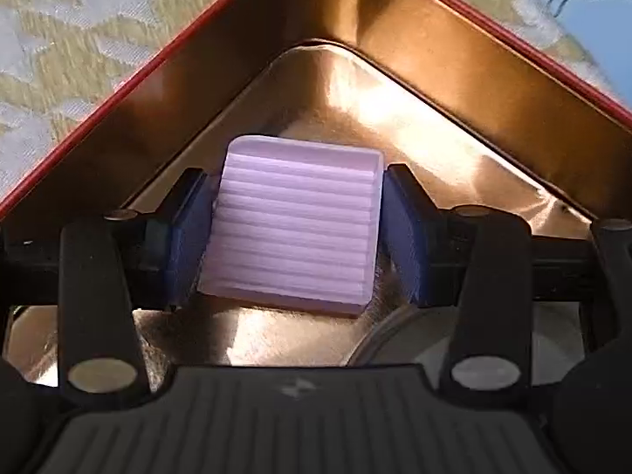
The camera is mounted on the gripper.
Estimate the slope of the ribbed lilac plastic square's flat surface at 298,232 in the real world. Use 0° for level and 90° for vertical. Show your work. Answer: Normal (right, down, forward): x=-0.05, y=-0.08, z=-1.00
Up: x=0.05, y=-0.24, z=-0.97
Result: 11°
